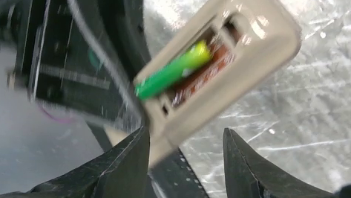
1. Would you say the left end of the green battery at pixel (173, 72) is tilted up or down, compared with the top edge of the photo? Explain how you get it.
Ends: left (137, 95); right (209, 48)
Result: down
